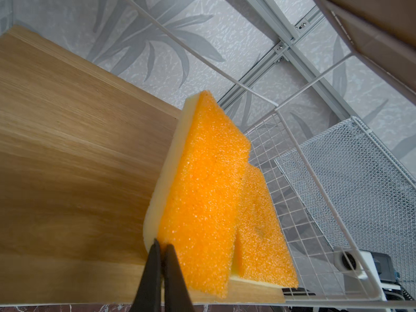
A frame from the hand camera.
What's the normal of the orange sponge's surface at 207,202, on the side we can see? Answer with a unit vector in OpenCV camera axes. x=0.77, y=-0.13, z=-0.62
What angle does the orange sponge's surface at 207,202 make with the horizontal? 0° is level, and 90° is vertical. 23°
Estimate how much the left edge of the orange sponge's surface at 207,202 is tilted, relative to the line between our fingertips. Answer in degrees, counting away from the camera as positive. -36
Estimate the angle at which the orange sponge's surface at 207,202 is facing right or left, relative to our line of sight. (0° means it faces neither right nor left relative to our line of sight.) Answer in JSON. {"direction": "right", "degrees": 50}
